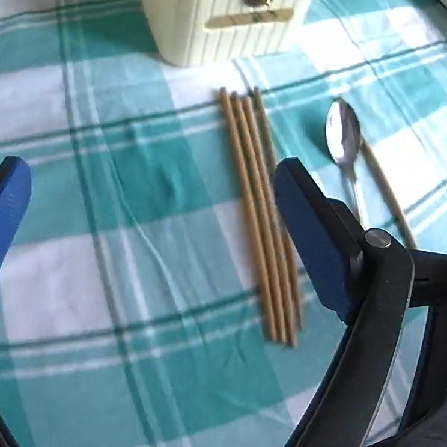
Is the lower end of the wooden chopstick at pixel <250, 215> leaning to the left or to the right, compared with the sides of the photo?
Right
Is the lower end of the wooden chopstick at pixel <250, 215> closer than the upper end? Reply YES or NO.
YES
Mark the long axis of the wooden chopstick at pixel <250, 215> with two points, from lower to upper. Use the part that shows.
<272, 340> and <223, 88>
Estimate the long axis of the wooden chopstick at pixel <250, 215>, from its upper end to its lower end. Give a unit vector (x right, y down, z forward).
[0.17, 0.95, -0.25]
